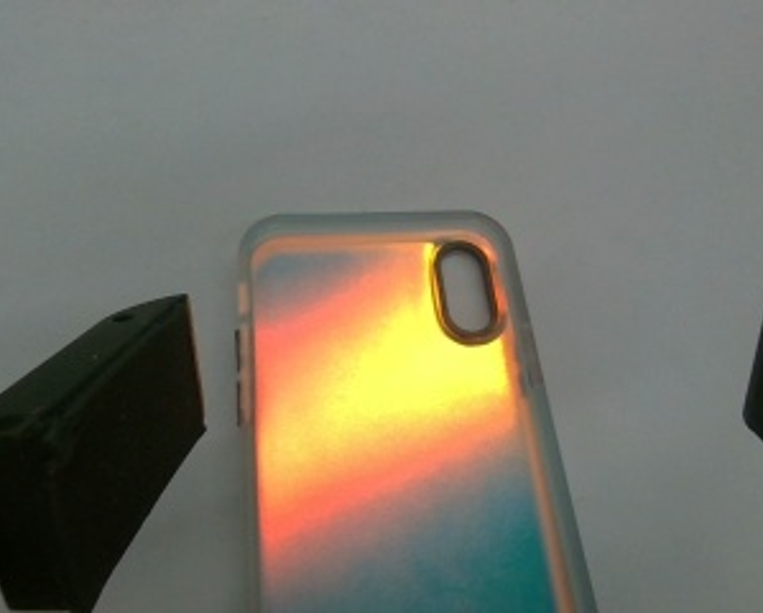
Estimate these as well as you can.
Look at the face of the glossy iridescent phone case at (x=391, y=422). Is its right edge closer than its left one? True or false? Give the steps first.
Normal (right, down, forward): [0.13, -0.42, -0.90]
Result: false
